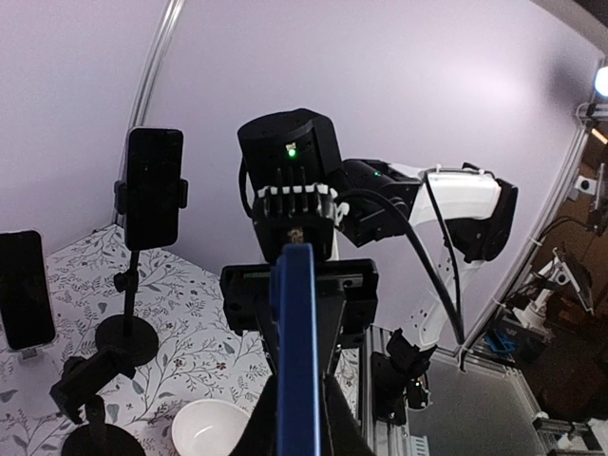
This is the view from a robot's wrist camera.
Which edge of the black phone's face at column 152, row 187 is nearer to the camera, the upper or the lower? upper
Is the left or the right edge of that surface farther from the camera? right
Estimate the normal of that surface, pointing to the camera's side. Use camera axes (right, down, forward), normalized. x=0.74, y=0.32, z=-0.59
